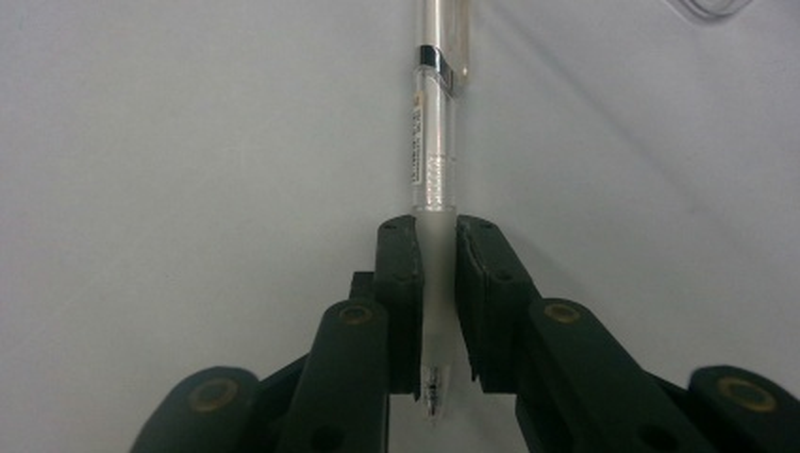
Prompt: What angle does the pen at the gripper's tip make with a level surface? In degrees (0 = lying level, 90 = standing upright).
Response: 5°

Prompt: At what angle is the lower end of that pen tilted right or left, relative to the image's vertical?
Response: 1° right

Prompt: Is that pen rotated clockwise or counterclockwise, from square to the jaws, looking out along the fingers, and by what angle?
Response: 2° counterclockwise

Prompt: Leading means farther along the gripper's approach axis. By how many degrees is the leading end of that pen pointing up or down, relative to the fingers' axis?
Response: 74° up

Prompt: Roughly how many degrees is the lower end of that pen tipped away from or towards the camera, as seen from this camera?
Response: 1° away from the camera

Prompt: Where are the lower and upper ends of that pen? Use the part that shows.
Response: (441, 420) and (431, 0)

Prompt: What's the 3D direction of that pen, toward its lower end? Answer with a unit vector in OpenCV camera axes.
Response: [0.03, 1.00, 0.04]

